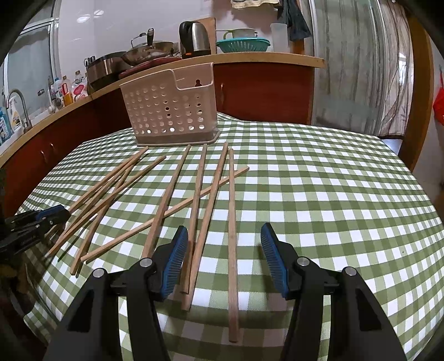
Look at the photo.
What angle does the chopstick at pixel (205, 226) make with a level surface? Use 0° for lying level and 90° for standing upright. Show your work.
Ends: upper (226, 142); lower (185, 310)
Axis, lower to upper (right, down, forward): (0.13, -0.63, 0.77)
Up: (-0.09, -0.79, -0.61)
Result: 1 degree
